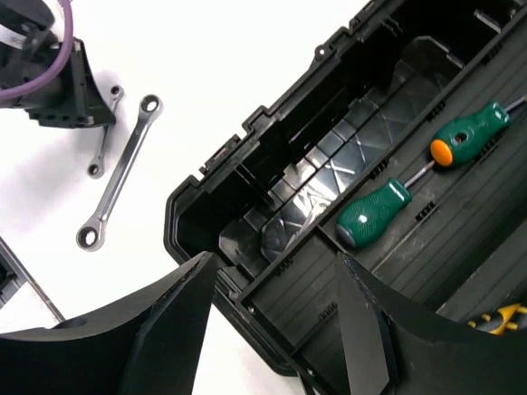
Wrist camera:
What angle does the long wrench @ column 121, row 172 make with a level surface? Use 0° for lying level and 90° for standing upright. 1 degree
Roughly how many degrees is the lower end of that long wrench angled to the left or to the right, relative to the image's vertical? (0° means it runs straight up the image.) to the left by 25 degrees
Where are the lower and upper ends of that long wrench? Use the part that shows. column 84, row 250 and column 156, row 96
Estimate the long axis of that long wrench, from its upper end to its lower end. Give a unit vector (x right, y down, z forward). x=-0.38, y=0.91, z=-0.15
